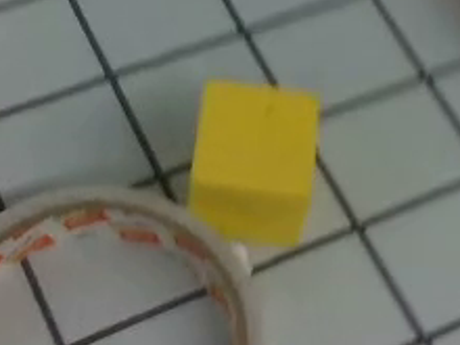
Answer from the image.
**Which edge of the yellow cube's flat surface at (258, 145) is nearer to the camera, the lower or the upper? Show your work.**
Normal (right, down, forward): [0.06, -0.48, -0.88]
Result: lower

